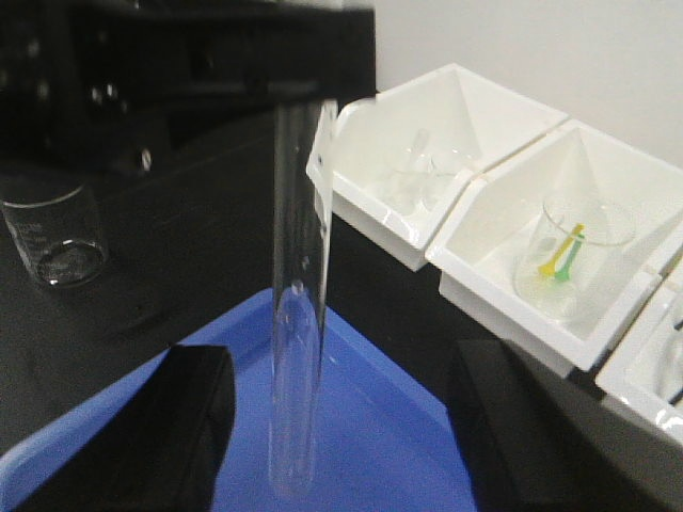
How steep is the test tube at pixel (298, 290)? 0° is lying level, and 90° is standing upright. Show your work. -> Ends: upper (305, 100); lower (290, 496)
Axis, lower to upper (right, down, forward): x=0.07, y=-0.81, z=-0.58
Up: x=0.08, y=-0.72, z=-0.69
Result: 82°
